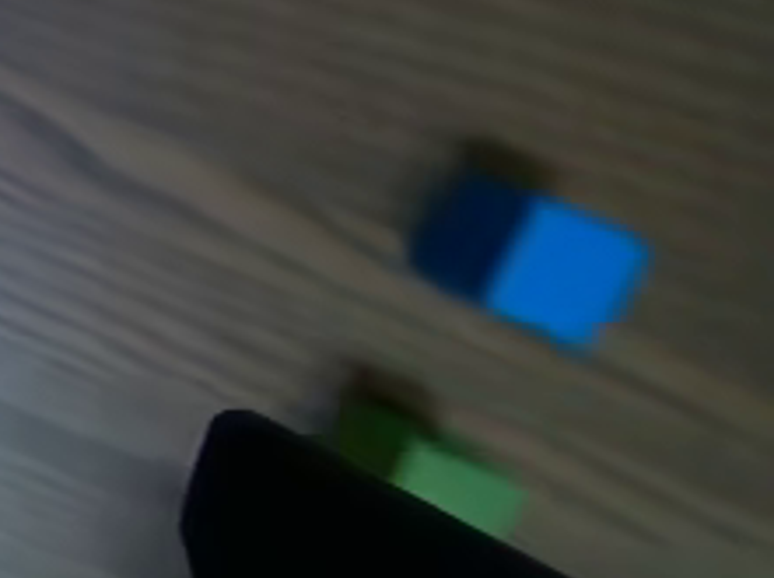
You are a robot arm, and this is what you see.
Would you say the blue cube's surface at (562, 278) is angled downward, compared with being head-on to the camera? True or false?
true

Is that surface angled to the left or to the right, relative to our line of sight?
to the right

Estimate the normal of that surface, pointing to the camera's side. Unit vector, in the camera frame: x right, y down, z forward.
x=0.44, y=0.21, z=-0.87

